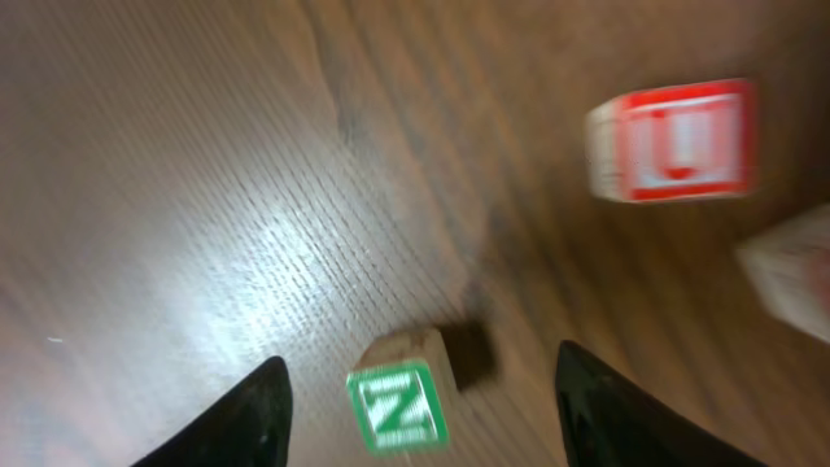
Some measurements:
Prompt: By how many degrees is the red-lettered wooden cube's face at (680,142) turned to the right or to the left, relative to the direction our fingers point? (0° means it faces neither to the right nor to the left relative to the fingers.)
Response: To the left by 12°.

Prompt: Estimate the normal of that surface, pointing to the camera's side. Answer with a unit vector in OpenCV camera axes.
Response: (-0.19, 0.15, -0.97)

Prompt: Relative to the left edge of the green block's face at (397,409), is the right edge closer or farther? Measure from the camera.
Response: Closer.

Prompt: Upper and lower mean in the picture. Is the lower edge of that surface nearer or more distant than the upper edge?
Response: More distant.

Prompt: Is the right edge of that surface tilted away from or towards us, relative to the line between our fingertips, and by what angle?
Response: Towards us by 10°.

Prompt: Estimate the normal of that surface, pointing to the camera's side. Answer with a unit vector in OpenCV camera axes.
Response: (-0.18, 0.15, -0.97)

